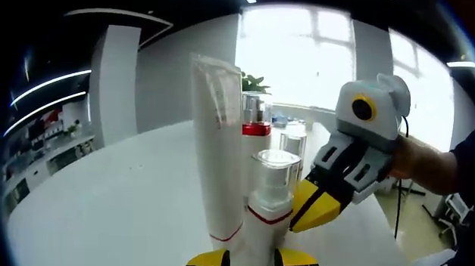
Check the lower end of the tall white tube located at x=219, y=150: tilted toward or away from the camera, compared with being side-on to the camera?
away from the camera

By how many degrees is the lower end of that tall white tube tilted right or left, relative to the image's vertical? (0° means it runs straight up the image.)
3 deg right

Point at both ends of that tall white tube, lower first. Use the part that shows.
x=228, y=247 and x=218, y=53

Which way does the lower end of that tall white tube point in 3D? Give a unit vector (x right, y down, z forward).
[0.01, 0.99, 0.15]

